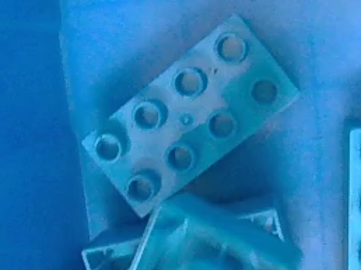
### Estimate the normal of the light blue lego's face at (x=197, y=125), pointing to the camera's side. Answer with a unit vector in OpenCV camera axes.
(-0.19, 0.19, -0.96)

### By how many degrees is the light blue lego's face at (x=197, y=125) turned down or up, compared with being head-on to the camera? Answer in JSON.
{"direction": "down", "degrees": 10}

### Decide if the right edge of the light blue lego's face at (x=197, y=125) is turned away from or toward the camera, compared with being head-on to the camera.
Toward

